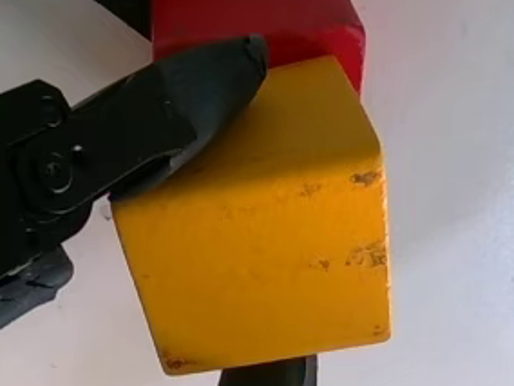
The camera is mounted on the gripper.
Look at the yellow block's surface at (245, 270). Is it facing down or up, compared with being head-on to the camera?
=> down
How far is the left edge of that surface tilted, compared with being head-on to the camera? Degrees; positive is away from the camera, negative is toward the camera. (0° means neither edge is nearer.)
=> -7
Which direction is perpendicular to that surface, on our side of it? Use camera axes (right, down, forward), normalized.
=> (0.12, 0.49, -0.86)
